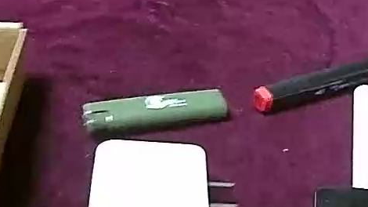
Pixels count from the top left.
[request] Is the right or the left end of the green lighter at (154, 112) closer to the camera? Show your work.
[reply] Ends: right (227, 103); left (82, 122)
Axis, left to right (right, down, forward): [0.95, -0.10, 0.30]
Result: left
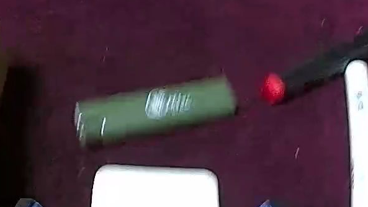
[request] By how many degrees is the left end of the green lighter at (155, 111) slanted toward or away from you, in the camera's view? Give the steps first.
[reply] Ends: left (74, 128); right (235, 93)
Axis, right to left (right, down, forward): [-0.93, 0.20, -0.32]
Result: toward by 15°
